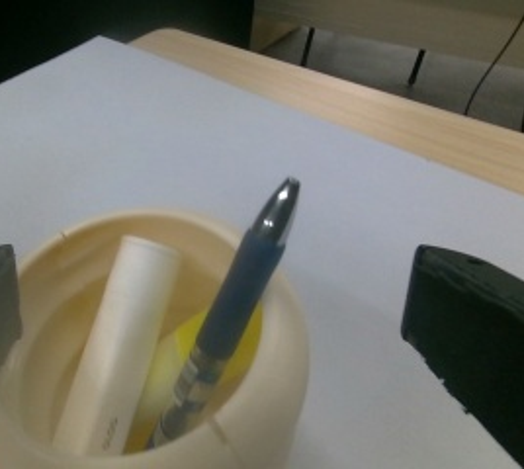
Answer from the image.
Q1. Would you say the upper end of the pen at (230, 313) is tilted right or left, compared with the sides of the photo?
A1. right

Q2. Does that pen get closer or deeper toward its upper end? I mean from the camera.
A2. closer

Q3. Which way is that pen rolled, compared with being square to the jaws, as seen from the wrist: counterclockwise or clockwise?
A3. clockwise

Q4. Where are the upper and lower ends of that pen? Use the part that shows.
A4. (294, 178) and (161, 456)

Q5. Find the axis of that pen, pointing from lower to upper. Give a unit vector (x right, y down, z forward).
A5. x=0.40, y=-0.87, z=-0.27

